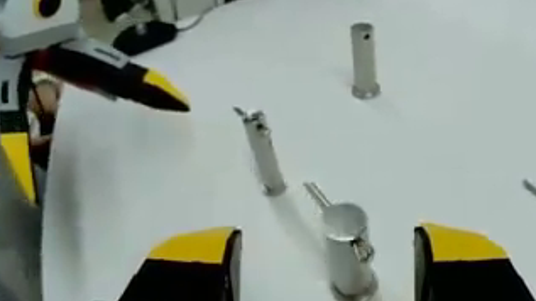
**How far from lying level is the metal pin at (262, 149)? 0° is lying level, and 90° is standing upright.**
89°.

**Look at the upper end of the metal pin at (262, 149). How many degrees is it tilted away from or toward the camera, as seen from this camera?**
Toward by 40°.

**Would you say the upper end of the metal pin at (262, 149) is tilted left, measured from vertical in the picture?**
Yes.

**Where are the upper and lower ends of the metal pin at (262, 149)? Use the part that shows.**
(249, 103) and (276, 195)

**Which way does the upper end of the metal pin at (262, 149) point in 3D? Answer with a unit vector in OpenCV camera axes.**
[-0.20, -0.74, -0.64]

